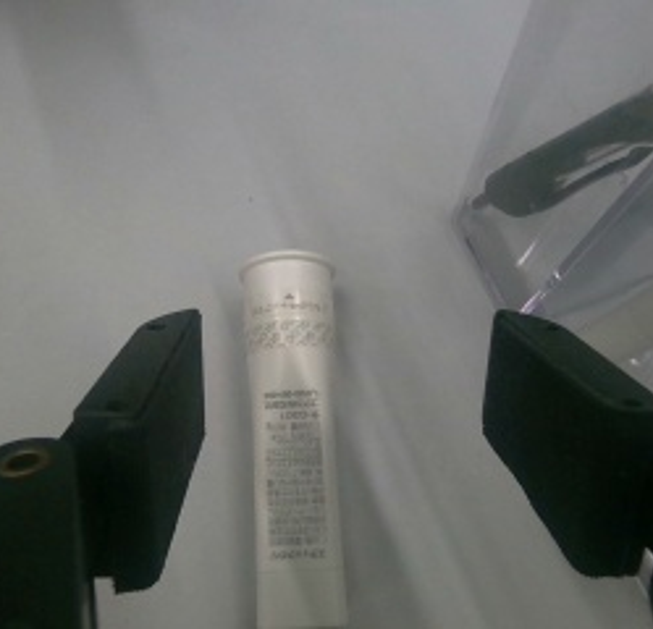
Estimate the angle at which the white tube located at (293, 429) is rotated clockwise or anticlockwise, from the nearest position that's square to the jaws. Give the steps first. Ends: upper (282, 252); lower (304, 628)
Axis, lower to upper (right, down, forward): [-0.08, -0.95, 0.31]
Fingers: [-0.07, -0.29, 0.95]
Result: anticlockwise by 4°
